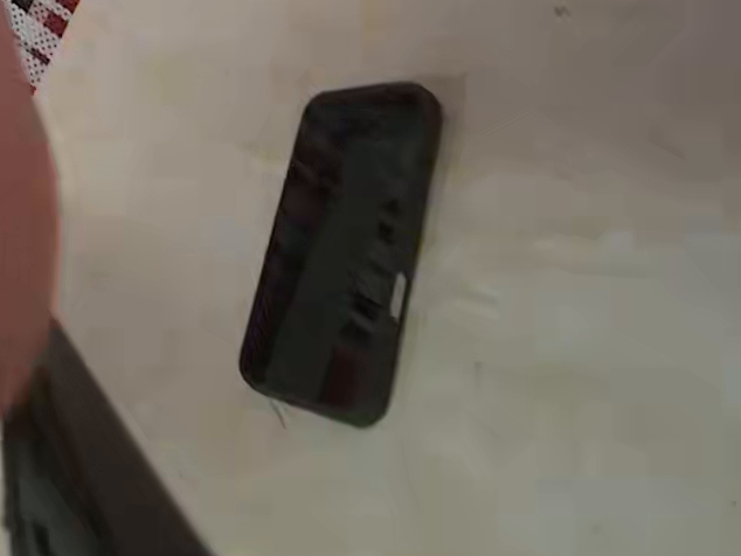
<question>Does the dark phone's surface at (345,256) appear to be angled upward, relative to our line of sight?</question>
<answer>yes</answer>
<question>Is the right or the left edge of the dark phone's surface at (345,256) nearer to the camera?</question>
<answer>right</answer>
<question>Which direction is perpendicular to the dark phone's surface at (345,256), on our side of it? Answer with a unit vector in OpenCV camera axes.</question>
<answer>x=-0.58, y=-0.39, z=-0.72</answer>
